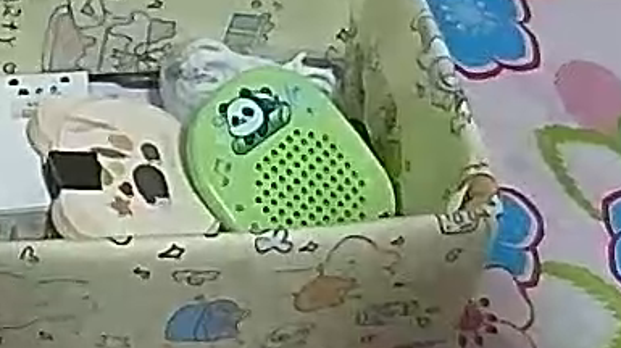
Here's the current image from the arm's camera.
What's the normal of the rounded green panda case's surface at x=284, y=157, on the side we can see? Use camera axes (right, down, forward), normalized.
x=0.49, y=-0.26, z=-0.83

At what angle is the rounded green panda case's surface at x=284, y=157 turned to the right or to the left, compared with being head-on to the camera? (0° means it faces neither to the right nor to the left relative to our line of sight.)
to the right by 29 degrees

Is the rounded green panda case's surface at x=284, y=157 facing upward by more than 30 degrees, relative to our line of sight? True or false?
false

